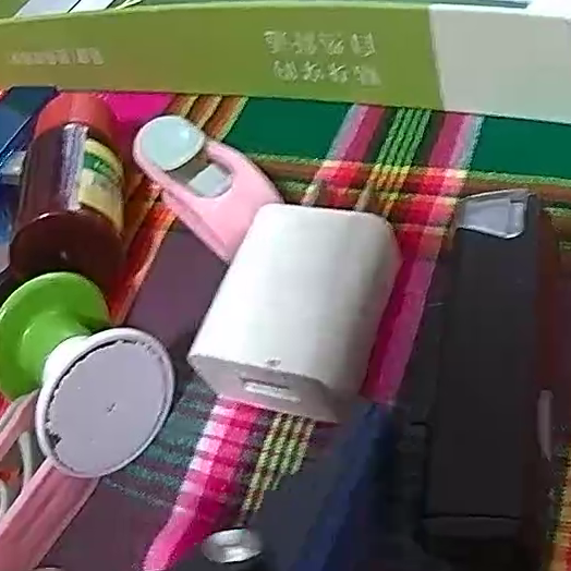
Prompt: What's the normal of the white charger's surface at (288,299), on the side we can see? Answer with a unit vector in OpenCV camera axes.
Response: [-0.28, -0.58, -0.77]

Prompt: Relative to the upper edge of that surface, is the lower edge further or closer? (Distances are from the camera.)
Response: closer

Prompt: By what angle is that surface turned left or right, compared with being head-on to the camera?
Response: 20° left

